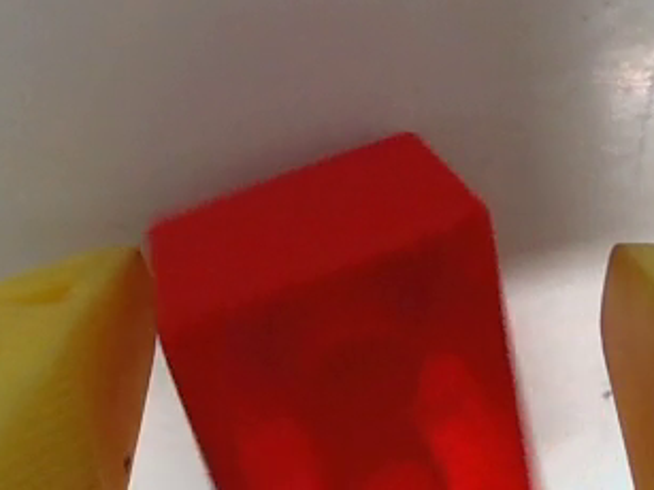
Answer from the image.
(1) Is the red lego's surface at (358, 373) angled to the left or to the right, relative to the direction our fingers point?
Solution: right
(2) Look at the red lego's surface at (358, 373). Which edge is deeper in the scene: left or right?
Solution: right
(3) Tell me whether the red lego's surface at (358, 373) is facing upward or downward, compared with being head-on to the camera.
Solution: down
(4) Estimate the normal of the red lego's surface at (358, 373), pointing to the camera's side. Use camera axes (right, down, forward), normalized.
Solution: x=0.16, y=0.52, z=-0.84
